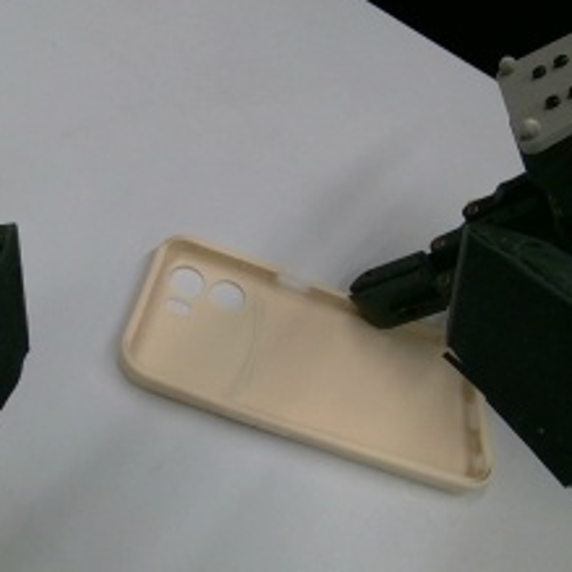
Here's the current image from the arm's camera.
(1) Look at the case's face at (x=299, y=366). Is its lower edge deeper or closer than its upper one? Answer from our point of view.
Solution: Closer
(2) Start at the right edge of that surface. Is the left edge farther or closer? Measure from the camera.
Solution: Closer
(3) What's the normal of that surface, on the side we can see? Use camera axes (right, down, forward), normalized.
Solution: (0.36, -0.58, -0.73)
